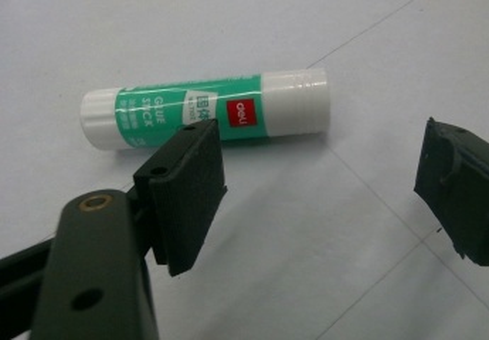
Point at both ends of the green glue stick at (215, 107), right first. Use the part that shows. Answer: (329, 97) and (80, 119)
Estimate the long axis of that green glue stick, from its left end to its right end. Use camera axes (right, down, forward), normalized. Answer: x=0.98, y=-0.08, z=-0.18
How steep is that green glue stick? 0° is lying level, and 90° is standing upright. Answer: 1 degree
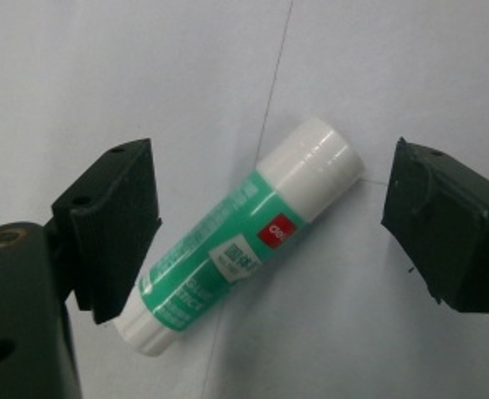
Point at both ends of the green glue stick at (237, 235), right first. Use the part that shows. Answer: (341, 136) and (126, 341)
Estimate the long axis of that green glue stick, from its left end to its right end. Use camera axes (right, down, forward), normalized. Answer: x=0.71, y=-0.69, z=-0.13
